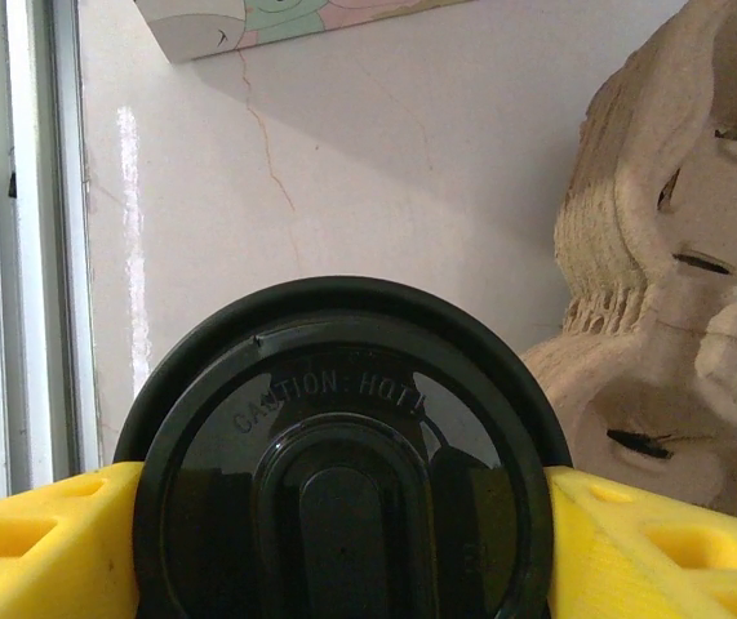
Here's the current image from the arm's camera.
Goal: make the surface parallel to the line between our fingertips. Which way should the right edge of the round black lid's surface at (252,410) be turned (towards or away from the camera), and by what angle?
0 deg
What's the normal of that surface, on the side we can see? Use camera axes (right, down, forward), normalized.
[0.06, -0.08, -0.99]
